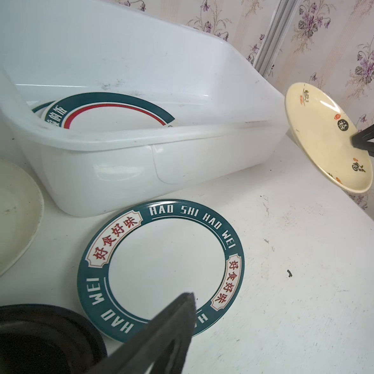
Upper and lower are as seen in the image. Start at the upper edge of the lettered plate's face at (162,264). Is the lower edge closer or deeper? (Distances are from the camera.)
Closer
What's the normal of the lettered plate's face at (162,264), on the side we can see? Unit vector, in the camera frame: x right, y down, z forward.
(0.21, -0.64, -0.73)
